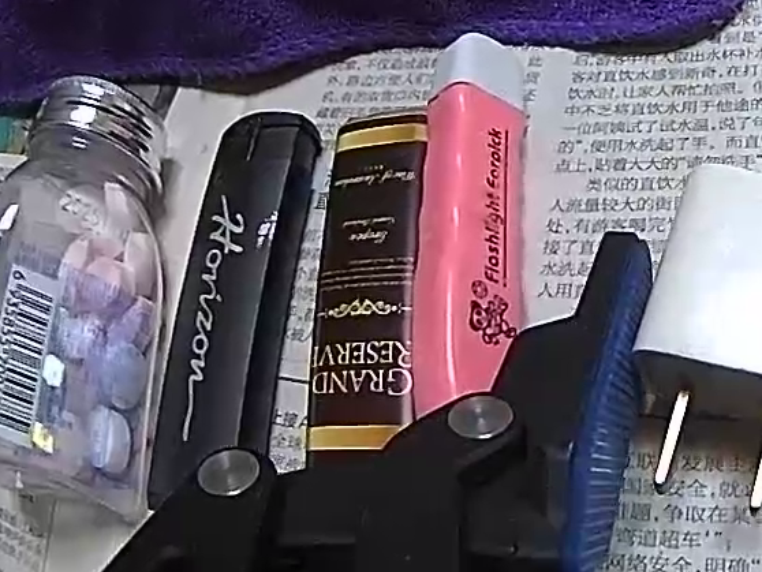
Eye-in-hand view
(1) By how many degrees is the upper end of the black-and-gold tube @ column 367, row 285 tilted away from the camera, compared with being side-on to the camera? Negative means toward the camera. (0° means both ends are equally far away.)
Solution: 25
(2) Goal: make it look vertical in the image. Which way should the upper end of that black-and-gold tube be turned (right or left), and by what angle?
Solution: Turn it 4 deg left.
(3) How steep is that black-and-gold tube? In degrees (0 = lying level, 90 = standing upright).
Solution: 1 deg.
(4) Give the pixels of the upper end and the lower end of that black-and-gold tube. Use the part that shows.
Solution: column 385, row 106 and column 361, row 465
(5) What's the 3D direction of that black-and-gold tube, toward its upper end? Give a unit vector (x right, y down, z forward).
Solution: x=0.08, y=-0.91, z=0.40
